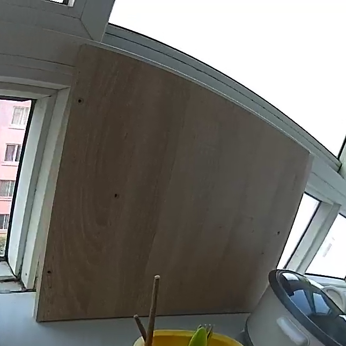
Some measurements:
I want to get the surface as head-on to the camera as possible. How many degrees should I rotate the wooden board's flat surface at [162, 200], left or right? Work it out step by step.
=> Normal (right, down, forward): [0.59, 0.18, -0.79]
Result: Turn it 35 degrees left.
